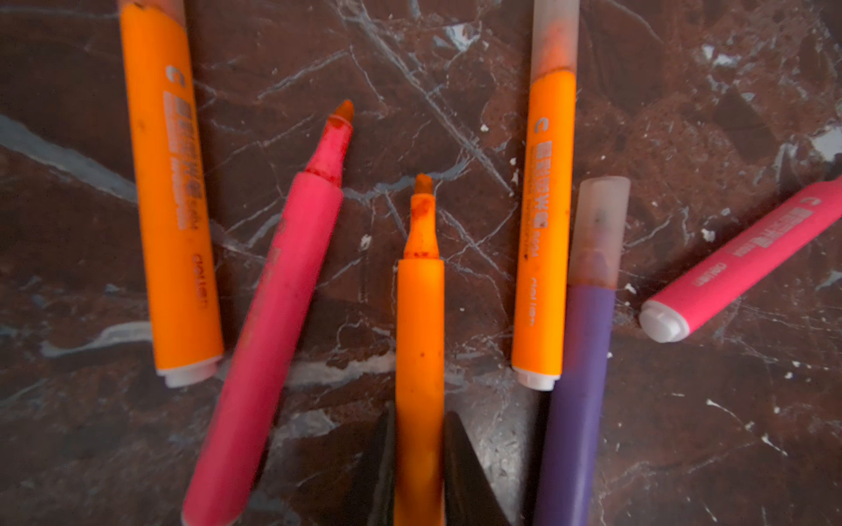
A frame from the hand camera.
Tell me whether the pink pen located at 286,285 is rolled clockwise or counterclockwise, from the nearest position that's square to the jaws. CW
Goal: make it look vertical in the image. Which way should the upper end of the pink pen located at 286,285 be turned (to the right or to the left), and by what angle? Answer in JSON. {"turn": "left", "degrees": 18}
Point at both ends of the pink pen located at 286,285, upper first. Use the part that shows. 347,99 and 207,525
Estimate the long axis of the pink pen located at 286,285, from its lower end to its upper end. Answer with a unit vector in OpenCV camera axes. (0.30, -0.95, 0.09)
